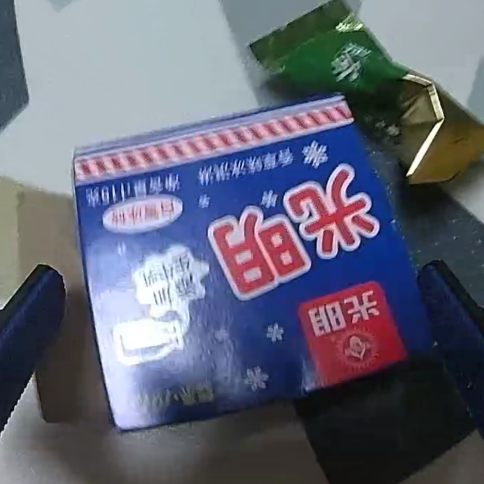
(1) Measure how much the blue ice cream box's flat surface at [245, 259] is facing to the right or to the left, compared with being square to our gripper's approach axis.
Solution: 0 degrees
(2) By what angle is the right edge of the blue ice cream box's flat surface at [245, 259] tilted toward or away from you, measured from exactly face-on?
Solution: away by 2 degrees
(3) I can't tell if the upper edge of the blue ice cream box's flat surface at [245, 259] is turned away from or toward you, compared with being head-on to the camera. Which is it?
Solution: away
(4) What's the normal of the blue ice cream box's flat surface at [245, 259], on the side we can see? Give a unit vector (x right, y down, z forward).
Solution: x=0.02, y=-0.29, z=-0.96
